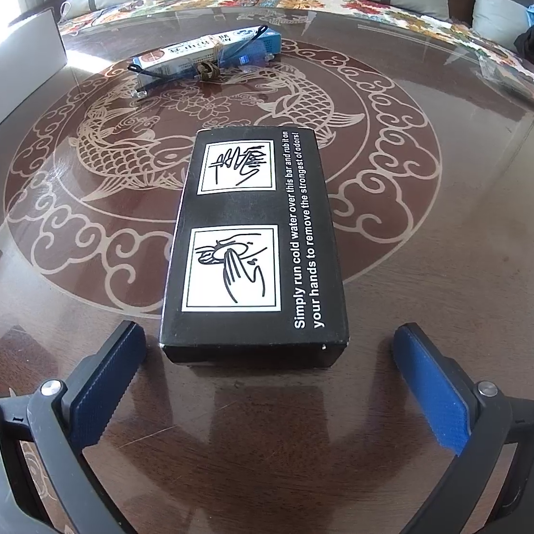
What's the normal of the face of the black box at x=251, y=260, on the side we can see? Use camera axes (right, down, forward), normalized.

[-0.02, -0.45, -0.89]

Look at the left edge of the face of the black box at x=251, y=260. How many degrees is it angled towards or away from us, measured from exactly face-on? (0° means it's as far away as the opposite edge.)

4 degrees away from us.

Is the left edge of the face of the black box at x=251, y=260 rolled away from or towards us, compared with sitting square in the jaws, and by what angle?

2 degrees away from us.

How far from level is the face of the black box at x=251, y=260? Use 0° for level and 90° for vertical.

1 degree.

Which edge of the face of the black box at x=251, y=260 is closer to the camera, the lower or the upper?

The lower edge.

